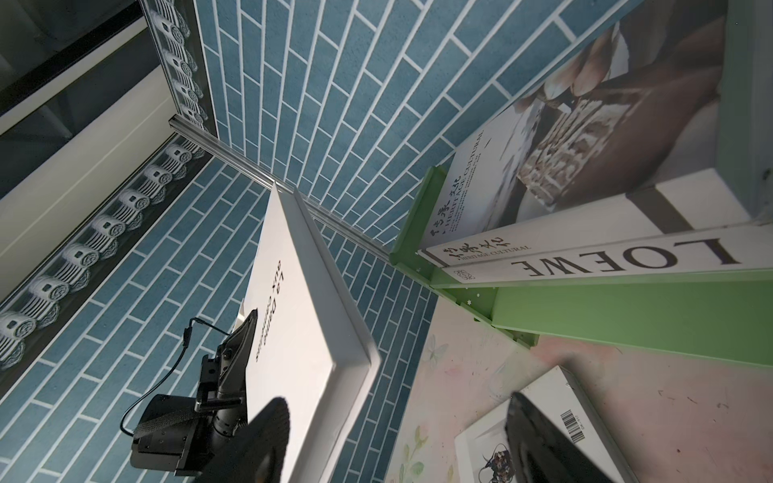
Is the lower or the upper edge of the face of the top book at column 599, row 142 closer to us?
Lower.
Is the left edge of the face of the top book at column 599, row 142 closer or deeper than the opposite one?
Deeper.
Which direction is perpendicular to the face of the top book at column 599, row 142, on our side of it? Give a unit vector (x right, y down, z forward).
(-0.84, -0.47, -0.27)
